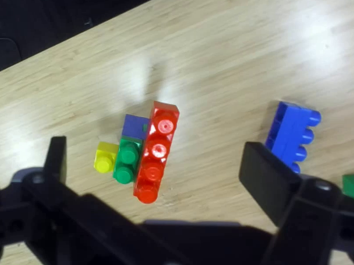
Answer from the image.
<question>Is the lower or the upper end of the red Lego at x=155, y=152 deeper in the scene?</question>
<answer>the lower end</answer>
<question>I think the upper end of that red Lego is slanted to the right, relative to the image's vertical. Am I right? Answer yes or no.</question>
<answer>yes</answer>
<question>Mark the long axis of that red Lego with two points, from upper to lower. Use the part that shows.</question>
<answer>x=166, y=103 and x=144, y=203</answer>
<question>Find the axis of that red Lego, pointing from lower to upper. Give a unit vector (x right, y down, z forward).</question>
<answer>(0.21, -0.91, -0.36)</answer>
